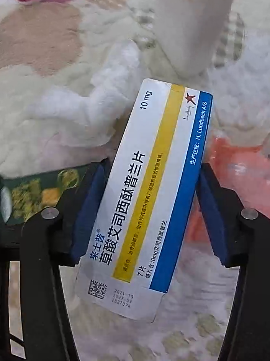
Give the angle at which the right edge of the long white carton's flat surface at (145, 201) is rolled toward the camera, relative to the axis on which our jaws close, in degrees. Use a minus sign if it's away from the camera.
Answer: 2
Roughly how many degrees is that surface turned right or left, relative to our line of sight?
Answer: 2° left
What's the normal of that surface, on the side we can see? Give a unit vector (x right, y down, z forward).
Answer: x=-0.08, y=-0.22, z=-0.97
